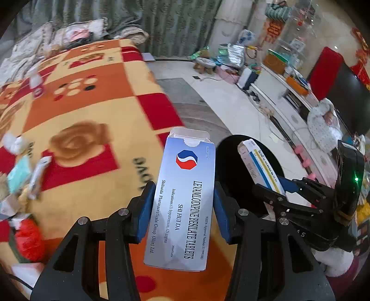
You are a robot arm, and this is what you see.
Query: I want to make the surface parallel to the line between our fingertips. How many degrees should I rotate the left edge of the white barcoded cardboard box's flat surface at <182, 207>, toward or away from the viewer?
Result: turn it away from the viewer by 5°
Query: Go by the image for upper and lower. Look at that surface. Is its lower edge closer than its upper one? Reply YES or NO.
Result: YES
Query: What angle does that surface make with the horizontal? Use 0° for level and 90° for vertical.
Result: 7°
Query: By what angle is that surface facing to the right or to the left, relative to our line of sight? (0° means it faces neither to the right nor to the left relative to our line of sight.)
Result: right by 5°
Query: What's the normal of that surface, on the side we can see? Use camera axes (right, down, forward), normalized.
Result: (0.11, -0.52, -0.85)
